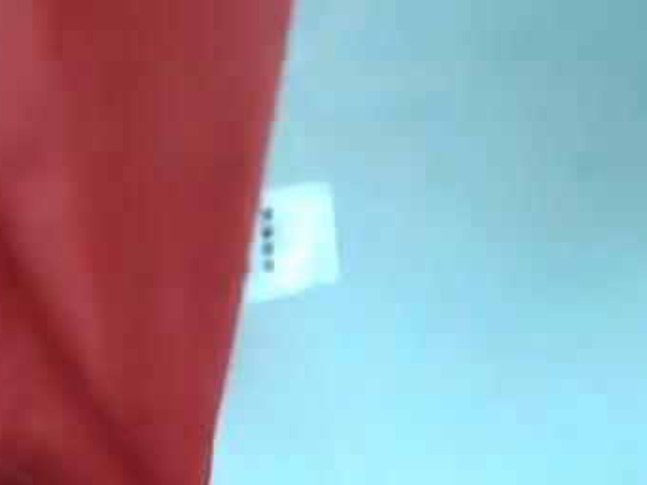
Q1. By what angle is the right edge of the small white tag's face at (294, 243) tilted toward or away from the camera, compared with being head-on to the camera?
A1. 12 degrees away.

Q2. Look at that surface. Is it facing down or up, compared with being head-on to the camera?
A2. Down.

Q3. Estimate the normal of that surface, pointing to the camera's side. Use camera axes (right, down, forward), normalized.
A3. x=0.23, y=0.26, z=-0.94

